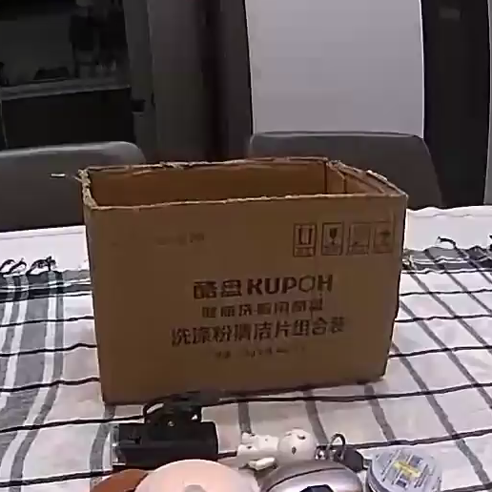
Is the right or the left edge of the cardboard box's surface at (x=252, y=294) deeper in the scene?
the right edge
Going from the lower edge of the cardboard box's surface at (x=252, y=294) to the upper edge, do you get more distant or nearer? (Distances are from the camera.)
nearer
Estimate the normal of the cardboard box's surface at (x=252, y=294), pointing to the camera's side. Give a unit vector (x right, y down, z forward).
(0.25, 0.32, -0.91)
